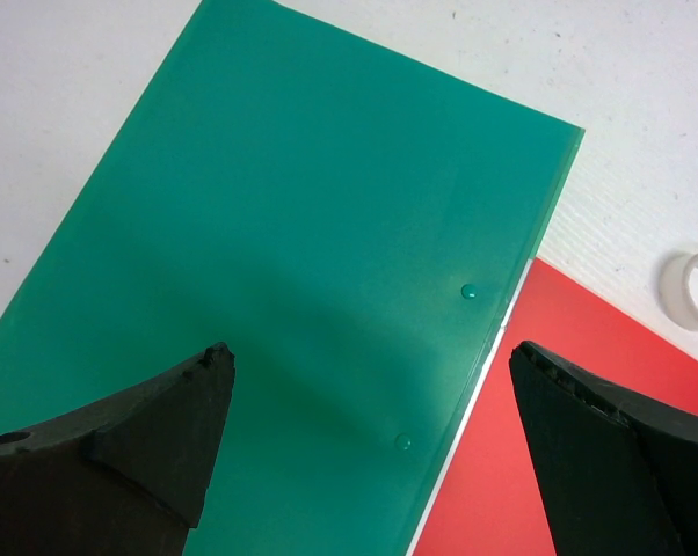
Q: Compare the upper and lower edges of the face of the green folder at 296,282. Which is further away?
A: the upper edge
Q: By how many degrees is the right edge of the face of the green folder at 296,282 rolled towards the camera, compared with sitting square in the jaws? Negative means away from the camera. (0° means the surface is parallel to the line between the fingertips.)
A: -1
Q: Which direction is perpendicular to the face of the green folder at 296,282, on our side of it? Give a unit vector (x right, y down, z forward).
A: x=-0.04, y=-0.15, z=-0.99
